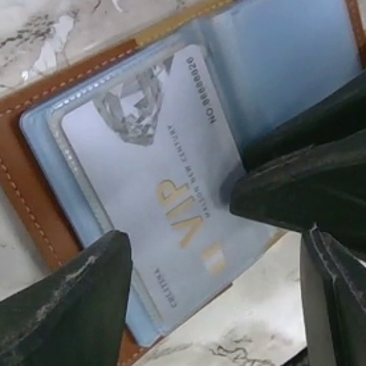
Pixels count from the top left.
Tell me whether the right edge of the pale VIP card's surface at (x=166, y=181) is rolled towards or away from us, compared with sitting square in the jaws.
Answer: Away from us.
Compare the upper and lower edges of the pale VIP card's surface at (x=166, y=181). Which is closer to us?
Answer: The upper edge.
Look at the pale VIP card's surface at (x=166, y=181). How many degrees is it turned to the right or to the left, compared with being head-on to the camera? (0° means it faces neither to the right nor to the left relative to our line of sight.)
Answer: 31° to the right.
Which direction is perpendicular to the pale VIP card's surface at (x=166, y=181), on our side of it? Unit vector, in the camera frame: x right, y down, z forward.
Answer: x=0.53, y=0.21, z=-0.82
